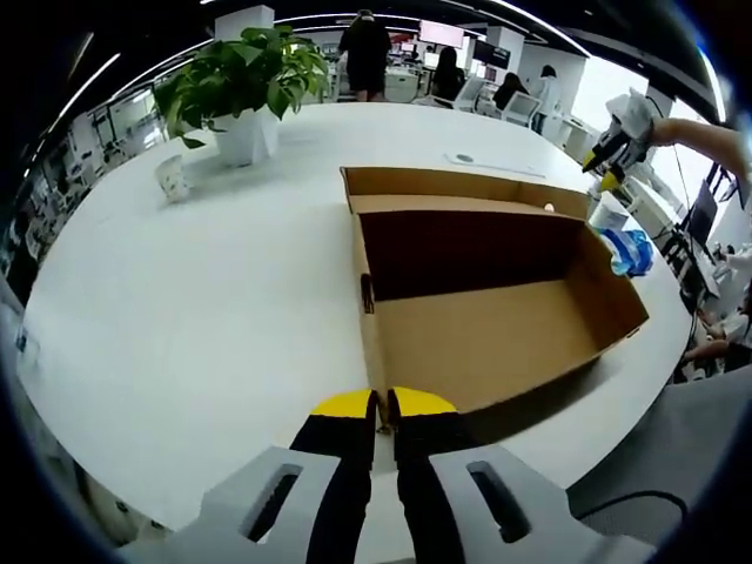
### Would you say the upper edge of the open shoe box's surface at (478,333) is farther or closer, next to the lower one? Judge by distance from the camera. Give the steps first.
Normal (right, down, forward): [0.05, -0.61, -0.79]
Result: Farther.

